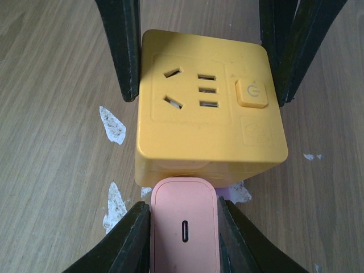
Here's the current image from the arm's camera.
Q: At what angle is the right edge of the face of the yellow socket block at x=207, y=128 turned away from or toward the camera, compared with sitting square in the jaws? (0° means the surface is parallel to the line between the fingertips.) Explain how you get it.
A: Normal (right, down, forward): [0.18, -0.36, -0.91]
Line between the fingertips: [1.00, -0.01, -0.01]
Result: 11° away
